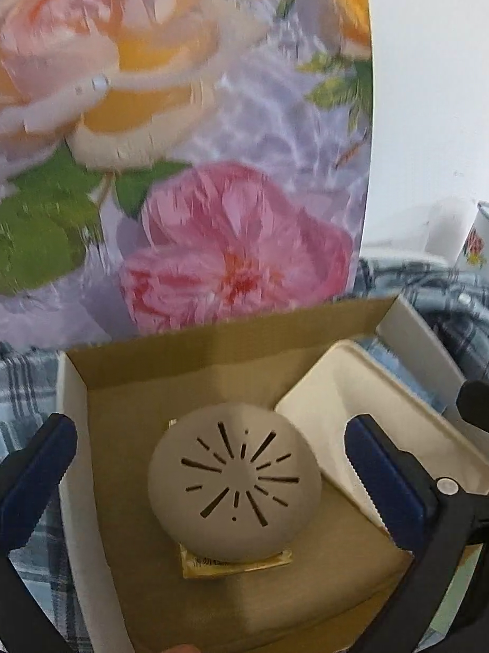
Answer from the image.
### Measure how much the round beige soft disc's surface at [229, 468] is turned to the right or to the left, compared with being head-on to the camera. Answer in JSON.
{"direction": "right", "degrees": 9}

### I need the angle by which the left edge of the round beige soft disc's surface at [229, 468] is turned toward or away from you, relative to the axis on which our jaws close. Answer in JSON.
{"direction": "toward", "degrees": 5}

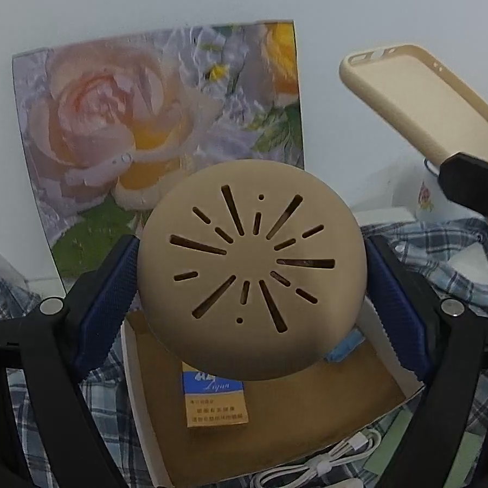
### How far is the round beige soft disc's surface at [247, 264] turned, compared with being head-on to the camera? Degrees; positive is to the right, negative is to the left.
0

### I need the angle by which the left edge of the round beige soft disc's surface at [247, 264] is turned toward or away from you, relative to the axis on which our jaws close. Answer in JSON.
{"direction": "none", "degrees": 0}

